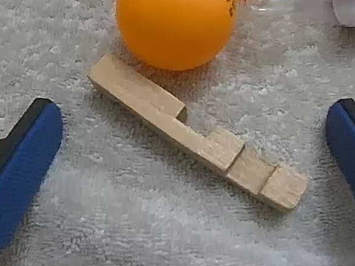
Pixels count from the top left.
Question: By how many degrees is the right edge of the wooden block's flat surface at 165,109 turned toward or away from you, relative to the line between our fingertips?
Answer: toward by 1 degree

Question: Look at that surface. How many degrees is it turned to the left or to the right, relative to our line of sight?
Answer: left by 4 degrees

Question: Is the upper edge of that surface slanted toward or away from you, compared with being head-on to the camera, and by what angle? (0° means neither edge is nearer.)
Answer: away by 22 degrees

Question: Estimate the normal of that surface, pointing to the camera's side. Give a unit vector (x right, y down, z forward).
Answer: (-0.04, -0.31, -0.95)

